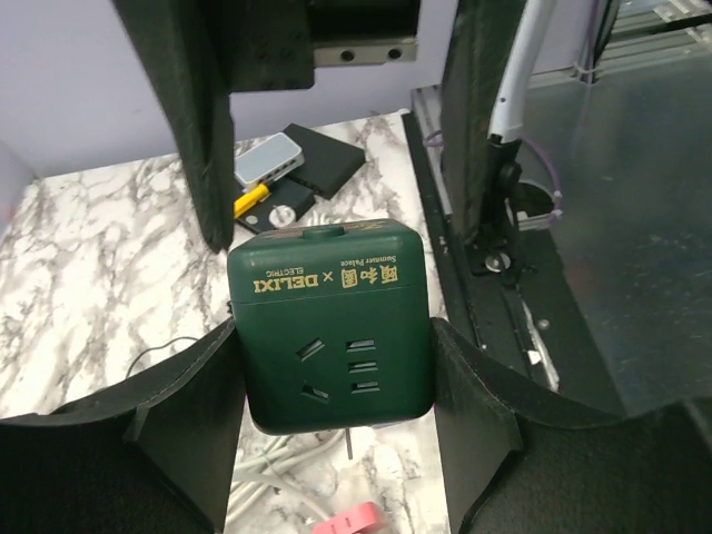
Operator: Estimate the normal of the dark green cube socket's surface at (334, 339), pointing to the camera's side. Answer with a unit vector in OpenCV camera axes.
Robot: (0.02, 0.19, -0.98)
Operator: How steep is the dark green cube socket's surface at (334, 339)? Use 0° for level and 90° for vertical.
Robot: 47°.
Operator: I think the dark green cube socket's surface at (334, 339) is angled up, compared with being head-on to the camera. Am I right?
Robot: No.
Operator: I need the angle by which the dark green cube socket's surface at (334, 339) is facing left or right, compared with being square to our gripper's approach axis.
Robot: Right by 2°.
